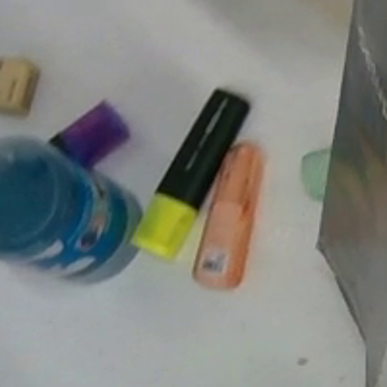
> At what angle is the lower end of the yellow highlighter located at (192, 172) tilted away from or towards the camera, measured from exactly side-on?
7° towards
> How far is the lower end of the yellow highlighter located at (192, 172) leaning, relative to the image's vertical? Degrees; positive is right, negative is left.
-29
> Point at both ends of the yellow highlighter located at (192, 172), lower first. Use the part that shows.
(147, 253) and (236, 93)
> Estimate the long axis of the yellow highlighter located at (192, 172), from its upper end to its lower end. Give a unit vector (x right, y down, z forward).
x=-0.47, y=0.88, z=-0.11
